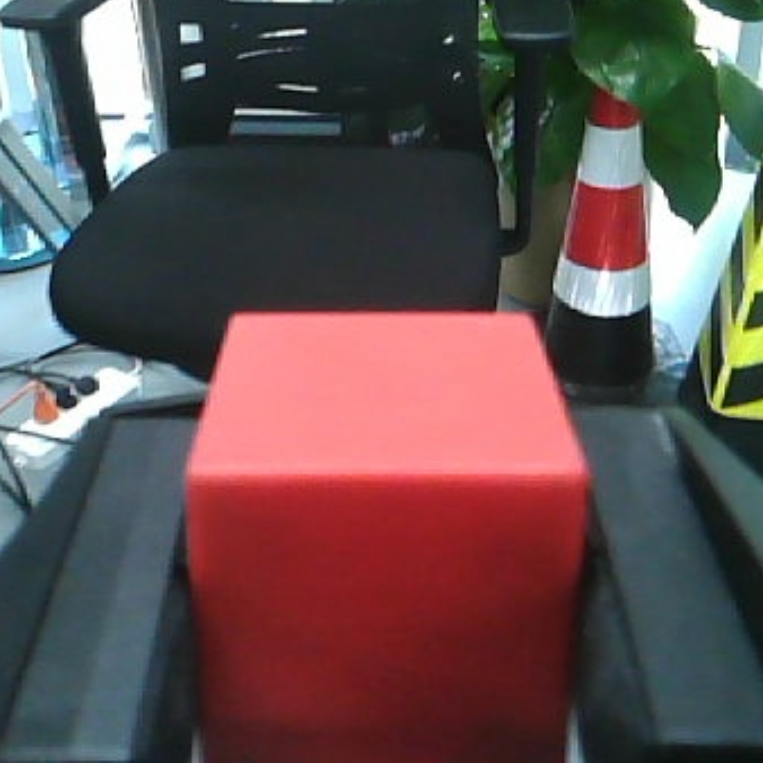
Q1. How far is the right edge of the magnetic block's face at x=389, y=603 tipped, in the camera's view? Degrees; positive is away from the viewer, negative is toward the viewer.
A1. 2

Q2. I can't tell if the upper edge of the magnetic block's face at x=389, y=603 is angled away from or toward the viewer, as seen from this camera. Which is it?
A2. toward

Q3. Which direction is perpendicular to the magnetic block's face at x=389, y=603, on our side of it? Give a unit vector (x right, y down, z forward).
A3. x=0.02, y=0.51, z=-0.86

